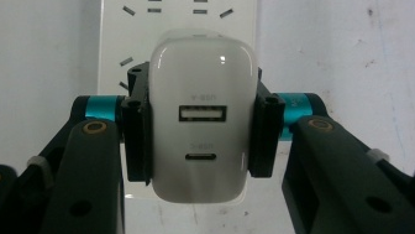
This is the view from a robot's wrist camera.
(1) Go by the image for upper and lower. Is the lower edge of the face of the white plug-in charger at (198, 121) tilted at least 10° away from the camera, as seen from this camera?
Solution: Yes.
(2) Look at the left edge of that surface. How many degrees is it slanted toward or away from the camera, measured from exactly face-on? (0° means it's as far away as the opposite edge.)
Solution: Toward the camera by 5°.
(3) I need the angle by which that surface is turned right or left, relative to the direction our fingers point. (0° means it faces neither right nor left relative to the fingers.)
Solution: Left by 2°.
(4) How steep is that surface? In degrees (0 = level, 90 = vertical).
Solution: 12°.
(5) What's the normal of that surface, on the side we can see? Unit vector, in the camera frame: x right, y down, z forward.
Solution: x=0.11, y=0.30, z=-0.95
